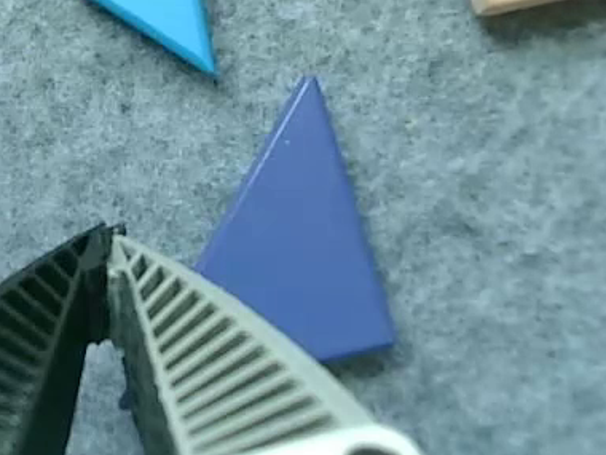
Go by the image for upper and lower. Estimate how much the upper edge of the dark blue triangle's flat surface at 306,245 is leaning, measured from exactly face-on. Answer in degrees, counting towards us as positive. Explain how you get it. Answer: Normal (right, down, forward): (0.02, 0.05, -1.00)
Result: 4
